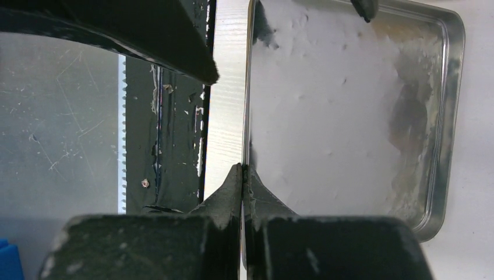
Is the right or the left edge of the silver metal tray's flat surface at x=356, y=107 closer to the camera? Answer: left
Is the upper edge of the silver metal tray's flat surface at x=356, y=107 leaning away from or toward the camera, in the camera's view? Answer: toward
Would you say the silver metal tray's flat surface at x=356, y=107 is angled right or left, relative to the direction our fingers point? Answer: right
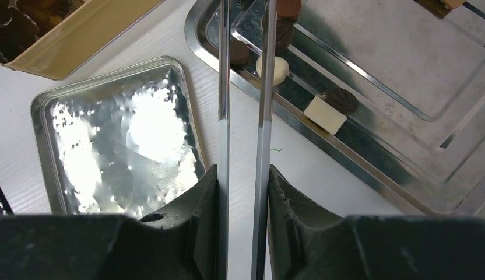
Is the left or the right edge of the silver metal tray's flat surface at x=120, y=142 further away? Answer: left
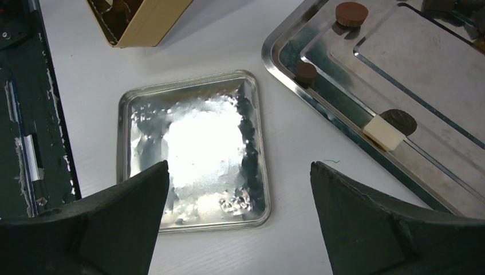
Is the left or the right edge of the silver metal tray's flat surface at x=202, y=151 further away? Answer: left
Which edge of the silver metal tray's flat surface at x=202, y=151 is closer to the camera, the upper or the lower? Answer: lower
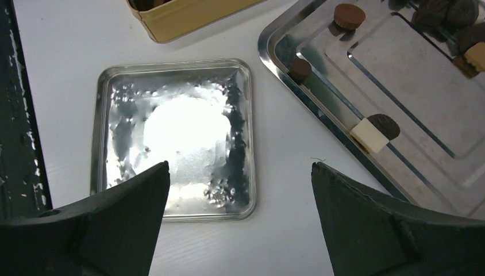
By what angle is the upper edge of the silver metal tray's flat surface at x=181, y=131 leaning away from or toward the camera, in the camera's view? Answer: 12 degrees away
